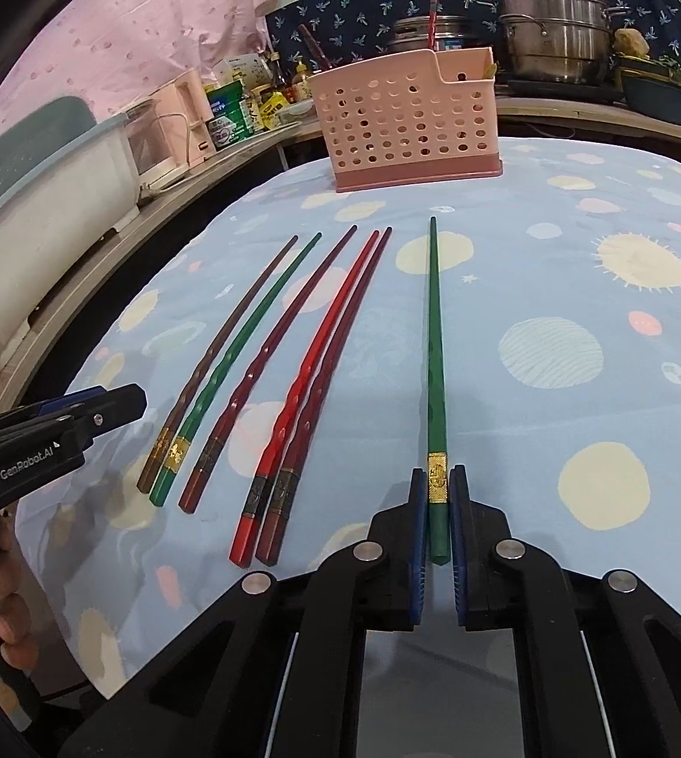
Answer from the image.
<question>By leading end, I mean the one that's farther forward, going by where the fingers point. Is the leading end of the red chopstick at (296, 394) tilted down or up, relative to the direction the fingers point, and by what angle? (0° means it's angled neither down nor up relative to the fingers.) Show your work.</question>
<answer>Ends: upper (377, 231); lower (237, 566)
Axis, lower to upper (right, down, forward): (0.29, -0.77, 0.56)
Fingers: (0.26, -0.22, 0.94)
Result: 38° up</answer>
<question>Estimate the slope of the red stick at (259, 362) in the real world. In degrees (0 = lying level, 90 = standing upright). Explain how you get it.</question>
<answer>Ends: upper (356, 225); lower (185, 511)
Axis, lower to upper (right, down, forward): (0.36, -0.77, 0.53)
Up: (-0.34, -0.64, -0.69)
Result: 0°</answer>
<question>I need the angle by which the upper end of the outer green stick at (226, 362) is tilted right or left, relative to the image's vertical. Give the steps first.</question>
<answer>Ends: upper (320, 233); lower (154, 505)
Result: 31° right</answer>
